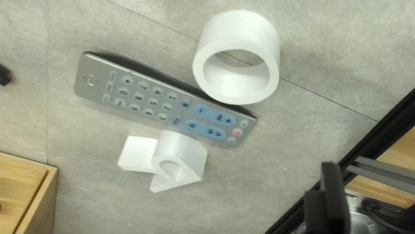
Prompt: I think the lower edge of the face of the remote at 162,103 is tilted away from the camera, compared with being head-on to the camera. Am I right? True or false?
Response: True

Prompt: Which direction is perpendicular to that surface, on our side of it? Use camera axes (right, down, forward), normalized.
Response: (-0.08, 0.69, -0.72)

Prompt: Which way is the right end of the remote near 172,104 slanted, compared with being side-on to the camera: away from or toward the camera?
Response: Away

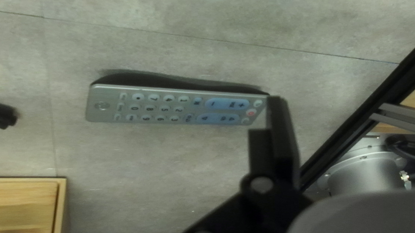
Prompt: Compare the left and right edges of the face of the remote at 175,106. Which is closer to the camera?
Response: Left

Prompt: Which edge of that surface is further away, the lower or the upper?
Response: Lower

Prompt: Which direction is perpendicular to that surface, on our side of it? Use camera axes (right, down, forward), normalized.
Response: (0.18, 0.81, -0.56)

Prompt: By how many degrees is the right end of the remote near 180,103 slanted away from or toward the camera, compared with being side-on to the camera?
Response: 18° away

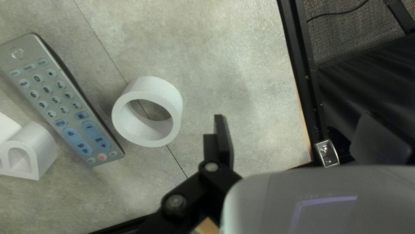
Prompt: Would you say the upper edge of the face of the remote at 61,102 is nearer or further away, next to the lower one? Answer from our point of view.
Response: Nearer

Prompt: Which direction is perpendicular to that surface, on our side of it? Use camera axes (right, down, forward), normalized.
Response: (0.09, 0.54, -0.84)

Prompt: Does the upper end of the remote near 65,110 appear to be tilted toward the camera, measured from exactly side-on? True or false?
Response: True

